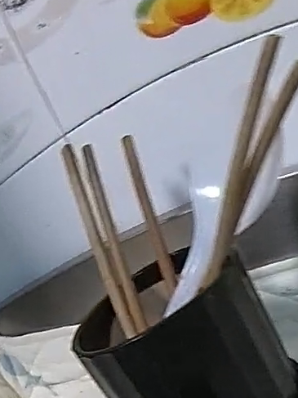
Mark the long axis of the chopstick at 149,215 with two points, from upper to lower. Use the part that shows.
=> 125,135 and 176,294
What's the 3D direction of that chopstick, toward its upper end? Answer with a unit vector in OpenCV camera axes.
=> x=-0.28, y=-0.78, z=0.56
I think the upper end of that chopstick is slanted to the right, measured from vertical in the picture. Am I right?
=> no
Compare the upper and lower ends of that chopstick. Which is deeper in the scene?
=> upper
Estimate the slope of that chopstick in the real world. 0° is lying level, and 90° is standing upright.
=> 47°
